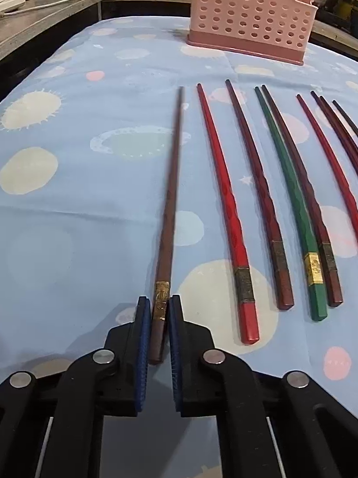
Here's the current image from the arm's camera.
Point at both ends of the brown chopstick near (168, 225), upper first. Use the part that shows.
(181, 86) and (153, 364)
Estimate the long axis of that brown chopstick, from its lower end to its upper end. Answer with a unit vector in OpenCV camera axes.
(0.06, -0.85, 0.52)
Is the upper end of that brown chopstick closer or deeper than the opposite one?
Deeper.
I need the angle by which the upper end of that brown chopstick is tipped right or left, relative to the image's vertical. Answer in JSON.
{"direction": "right", "degrees": 6}
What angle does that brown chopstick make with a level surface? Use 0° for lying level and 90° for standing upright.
0°.
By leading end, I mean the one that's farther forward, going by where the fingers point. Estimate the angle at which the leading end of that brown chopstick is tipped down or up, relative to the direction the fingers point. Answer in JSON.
{"direction": "up", "degrees": 42}
